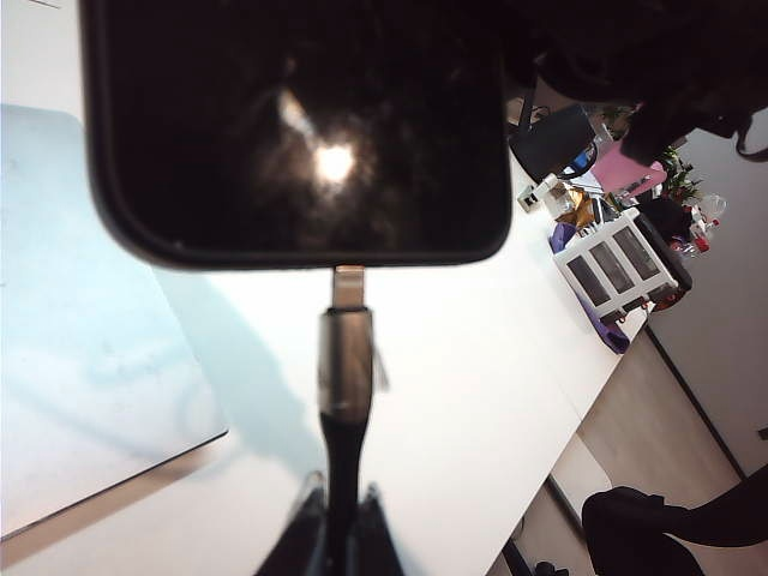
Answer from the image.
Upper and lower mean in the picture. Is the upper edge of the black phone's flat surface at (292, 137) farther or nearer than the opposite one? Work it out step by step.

Normal (right, down, forward): (0.53, -0.07, -0.84)
Result: Farther.

